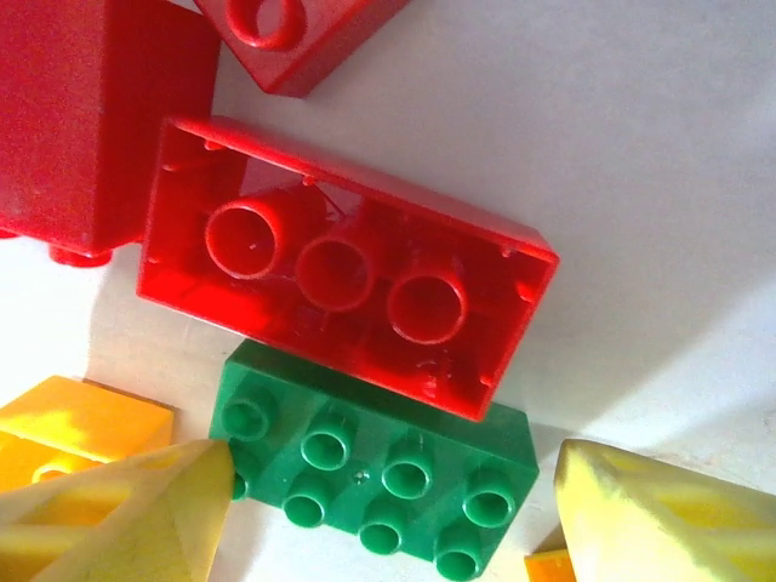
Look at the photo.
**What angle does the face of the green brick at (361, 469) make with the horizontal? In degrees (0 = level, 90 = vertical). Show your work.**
Normal (right, down, forward): (-0.14, 0.34, -0.93)
Up: (-0.12, 0.34, -0.93)
Result: 1°

